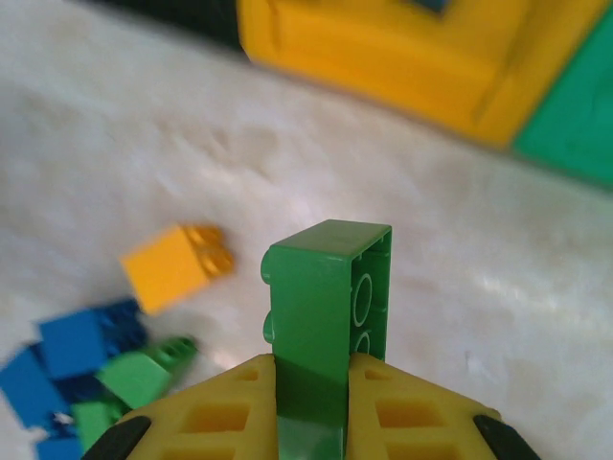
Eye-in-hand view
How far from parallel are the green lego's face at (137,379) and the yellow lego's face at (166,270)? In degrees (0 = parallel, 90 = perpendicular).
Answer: 1°
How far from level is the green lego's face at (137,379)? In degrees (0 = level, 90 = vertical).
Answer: 1°
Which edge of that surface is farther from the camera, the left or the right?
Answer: left
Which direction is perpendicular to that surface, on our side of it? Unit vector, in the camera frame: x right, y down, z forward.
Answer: (-0.22, 0.00, -0.98)
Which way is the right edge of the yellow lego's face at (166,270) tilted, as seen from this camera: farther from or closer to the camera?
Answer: closer
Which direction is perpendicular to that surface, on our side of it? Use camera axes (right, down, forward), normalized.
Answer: (-0.23, 0.02, -0.97)
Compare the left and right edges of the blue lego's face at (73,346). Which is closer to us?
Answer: right
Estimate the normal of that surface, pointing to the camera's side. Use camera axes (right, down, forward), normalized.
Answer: (-0.22, 0.04, -0.97)
